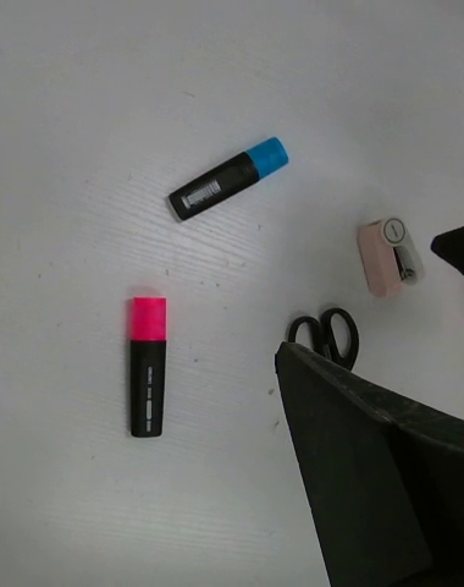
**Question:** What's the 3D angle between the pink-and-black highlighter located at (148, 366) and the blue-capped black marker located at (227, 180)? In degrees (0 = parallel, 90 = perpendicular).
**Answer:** 60 degrees.

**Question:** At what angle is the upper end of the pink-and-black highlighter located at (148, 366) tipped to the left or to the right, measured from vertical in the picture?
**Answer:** 1 degree right.

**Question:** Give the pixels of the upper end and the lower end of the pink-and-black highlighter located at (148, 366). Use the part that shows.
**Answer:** (148, 297) and (147, 437)

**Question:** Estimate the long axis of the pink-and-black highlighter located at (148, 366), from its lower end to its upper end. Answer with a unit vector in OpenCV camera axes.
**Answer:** x=0.01, y=-1.00, z=0.03

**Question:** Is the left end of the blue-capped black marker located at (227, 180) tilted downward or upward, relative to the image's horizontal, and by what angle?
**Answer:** 28 degrees down.

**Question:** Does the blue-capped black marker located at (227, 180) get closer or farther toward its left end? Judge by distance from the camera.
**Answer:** Closer.

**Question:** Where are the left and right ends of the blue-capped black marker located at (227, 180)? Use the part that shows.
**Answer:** (174, 208) and (284, 149)

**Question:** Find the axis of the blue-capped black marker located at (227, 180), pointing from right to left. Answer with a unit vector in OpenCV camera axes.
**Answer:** x=-0.80, y=0.49, z=-0.34

